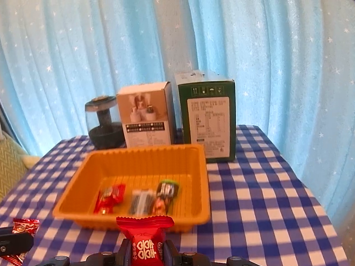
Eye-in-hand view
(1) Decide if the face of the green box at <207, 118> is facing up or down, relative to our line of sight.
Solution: down
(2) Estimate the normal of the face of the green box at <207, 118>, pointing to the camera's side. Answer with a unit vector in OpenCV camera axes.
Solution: [0.02, 0.37, -0.93]
